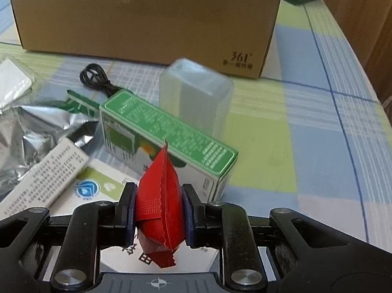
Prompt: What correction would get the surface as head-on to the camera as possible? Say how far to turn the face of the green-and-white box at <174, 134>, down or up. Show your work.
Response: Normal (right, down, forward): (0.10, -0.62, -0.78)
Result: turn it 41° down

